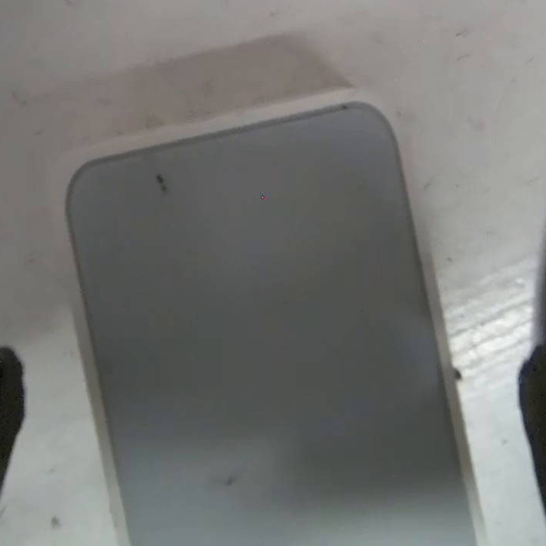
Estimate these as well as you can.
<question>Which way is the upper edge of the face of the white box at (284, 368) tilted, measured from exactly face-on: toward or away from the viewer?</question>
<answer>Toward</answer>
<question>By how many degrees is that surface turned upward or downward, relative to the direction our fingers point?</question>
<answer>Up by 28°</answer>
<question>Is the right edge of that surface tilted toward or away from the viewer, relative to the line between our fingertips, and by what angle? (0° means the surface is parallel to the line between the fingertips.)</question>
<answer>Away by 4°</answer>
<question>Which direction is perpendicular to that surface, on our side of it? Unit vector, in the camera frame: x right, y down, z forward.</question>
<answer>x=0.09, y=0.31, z=-0.95</answer>
